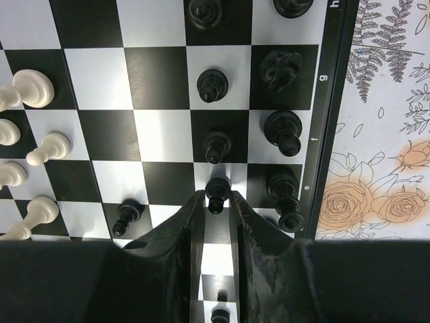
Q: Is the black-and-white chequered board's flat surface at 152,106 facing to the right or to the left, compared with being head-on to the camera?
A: left
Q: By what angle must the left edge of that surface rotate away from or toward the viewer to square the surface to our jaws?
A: turn it 5 degrees toward the viewer
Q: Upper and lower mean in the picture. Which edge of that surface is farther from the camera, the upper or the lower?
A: lower
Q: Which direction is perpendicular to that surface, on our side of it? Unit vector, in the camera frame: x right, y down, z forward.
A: x=-0.09, y=0.44, z=-0.89
